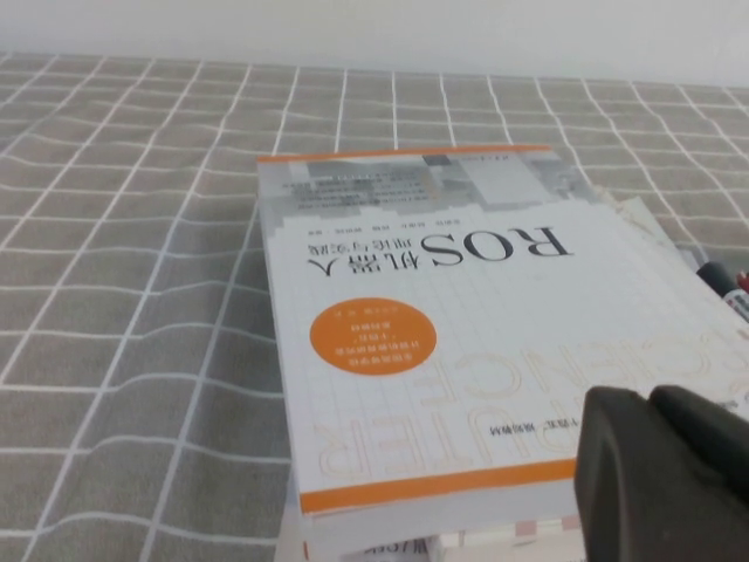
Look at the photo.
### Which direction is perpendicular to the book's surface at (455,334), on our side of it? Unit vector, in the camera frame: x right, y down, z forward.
(0.03, -0.82, -0.58)

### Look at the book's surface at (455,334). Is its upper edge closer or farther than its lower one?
farther

